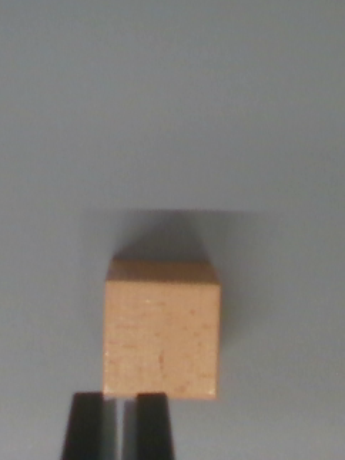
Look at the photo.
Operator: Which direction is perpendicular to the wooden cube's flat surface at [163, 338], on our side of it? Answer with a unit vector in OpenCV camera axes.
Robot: x=0.04, y=0.15, z=-0.99
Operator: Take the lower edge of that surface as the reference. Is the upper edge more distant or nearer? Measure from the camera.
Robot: Nearer.
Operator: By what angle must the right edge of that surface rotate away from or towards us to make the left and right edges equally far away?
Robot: Turn it towards us by 2°.
